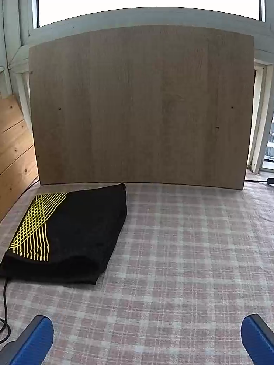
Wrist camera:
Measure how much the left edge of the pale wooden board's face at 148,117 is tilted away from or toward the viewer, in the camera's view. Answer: Away from the viewer by 6 degrees.
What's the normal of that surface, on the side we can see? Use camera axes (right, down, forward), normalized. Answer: (-0.14, 0.31, -0.94)
